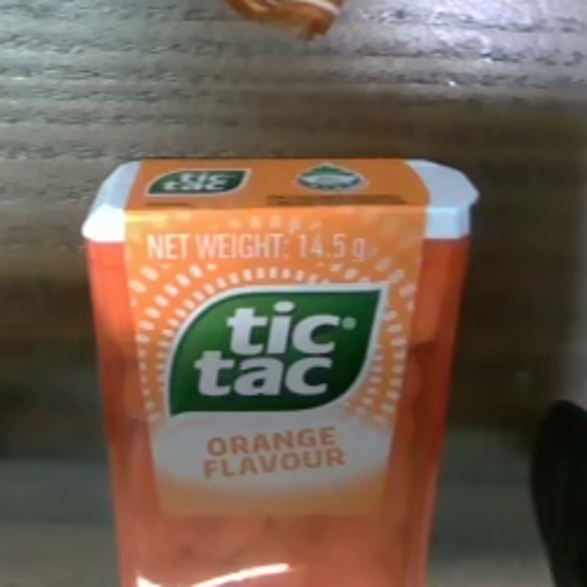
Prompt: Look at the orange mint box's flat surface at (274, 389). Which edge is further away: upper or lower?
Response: Lower.

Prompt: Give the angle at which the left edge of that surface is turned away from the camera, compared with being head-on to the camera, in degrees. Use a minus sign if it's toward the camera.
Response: -5

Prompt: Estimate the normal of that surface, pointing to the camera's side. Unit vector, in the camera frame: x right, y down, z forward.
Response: (0.10, 0.49, -0.86)

